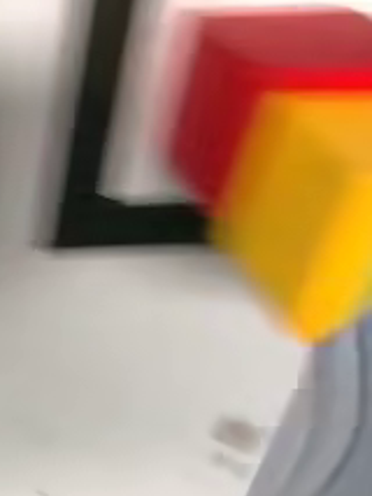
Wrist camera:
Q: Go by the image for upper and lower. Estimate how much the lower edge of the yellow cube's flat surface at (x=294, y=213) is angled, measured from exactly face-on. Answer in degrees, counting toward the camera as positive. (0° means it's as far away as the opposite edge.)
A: 1
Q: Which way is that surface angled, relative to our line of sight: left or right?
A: Left.
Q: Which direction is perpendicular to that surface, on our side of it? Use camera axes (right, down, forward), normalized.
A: [-0.90, 0.00, -0.43]
